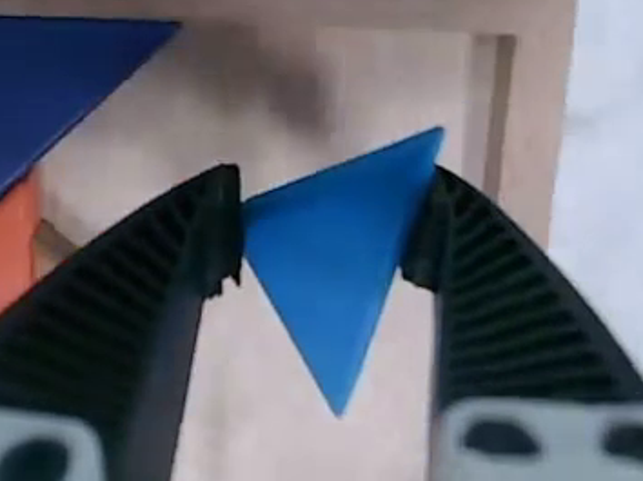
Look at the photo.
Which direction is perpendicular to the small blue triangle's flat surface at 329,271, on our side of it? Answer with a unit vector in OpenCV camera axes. (-0.21, 0.39, -0.90)
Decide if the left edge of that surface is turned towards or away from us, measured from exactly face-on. away
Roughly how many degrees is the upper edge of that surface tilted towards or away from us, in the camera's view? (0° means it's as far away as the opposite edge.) 25 degrees towards
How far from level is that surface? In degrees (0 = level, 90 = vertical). 24 degrees
